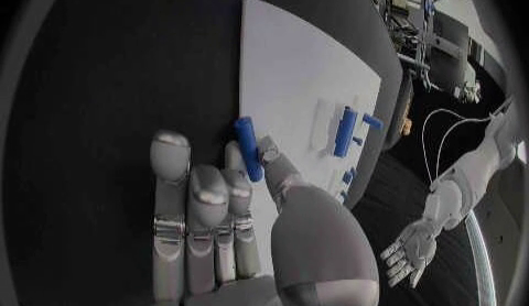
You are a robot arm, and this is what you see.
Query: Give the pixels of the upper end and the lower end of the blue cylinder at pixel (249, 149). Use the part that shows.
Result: (241, 117) and (257, 181)
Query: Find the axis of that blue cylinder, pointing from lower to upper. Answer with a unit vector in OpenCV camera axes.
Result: x=-0.21, y=-0.83, z=-0.52
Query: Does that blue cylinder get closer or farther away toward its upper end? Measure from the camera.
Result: closer
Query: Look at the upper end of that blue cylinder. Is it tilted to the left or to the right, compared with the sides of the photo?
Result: to the left
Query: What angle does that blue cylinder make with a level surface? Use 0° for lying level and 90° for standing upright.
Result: 4 degrees
